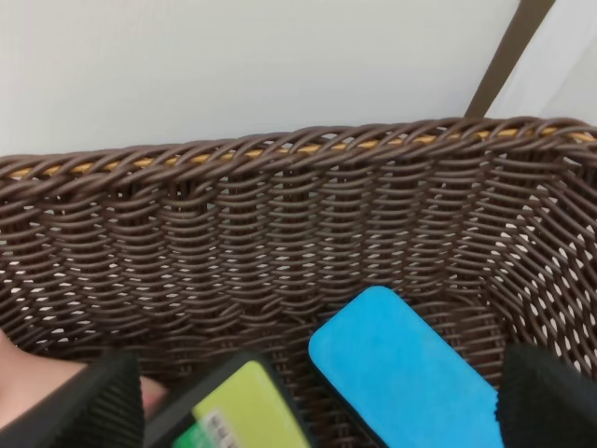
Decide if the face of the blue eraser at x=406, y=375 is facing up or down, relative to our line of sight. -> up
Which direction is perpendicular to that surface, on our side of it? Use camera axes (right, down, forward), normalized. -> x=0.03, y=-0.46, z=-0.88
